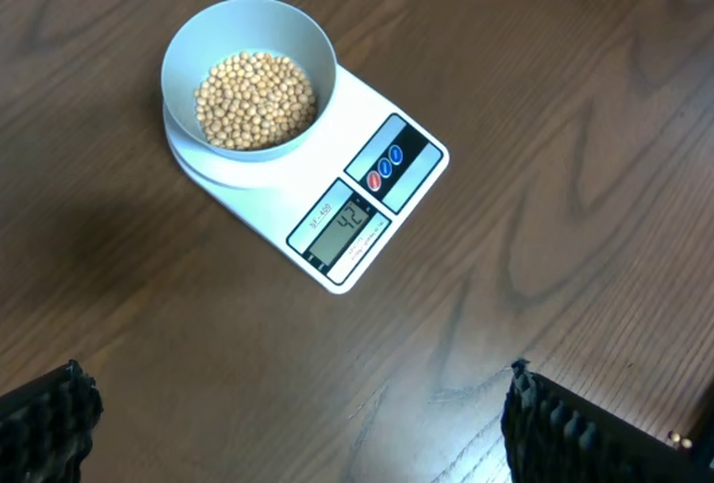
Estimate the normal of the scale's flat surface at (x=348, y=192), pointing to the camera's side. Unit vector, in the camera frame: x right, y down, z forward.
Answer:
(0.21, -0.15, -0.97)
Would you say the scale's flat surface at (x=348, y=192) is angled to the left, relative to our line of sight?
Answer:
no
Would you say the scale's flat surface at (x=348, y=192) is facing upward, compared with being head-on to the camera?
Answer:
yes
